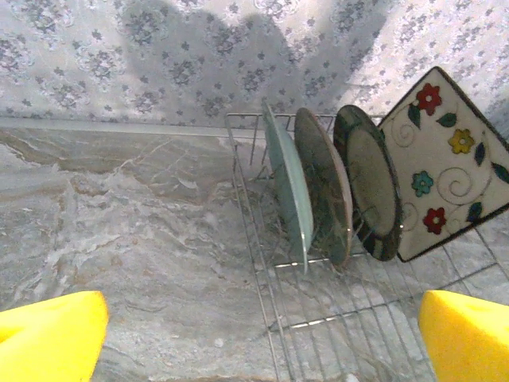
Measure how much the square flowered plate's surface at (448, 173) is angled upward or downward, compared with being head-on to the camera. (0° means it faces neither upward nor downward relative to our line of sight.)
4 degrees up
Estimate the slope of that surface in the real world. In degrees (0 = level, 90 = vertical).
84 degrees
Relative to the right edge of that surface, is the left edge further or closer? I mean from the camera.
further
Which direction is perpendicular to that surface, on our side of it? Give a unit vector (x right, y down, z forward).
(-0.91, -0.02, -0.41)
